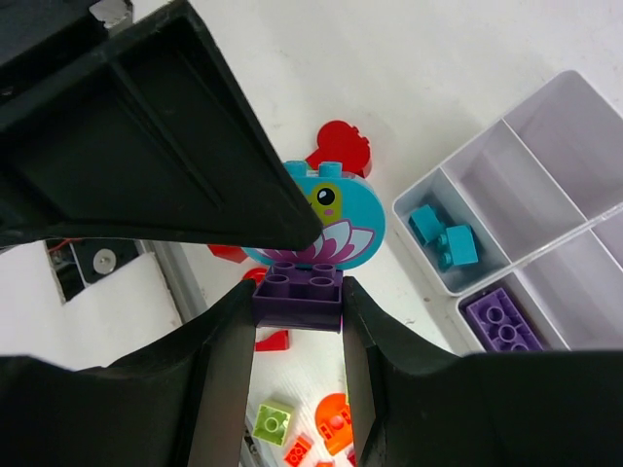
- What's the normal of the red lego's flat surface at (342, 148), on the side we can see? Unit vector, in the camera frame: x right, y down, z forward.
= x=-0.20, y=-0.19, z=-0.96
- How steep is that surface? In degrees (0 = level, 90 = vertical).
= 1 deg
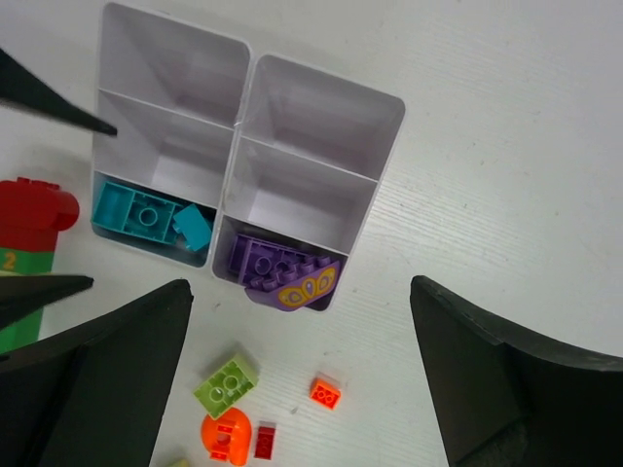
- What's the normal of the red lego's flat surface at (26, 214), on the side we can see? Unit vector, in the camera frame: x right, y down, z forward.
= x=0.01, y=-0.03, z=-1.00
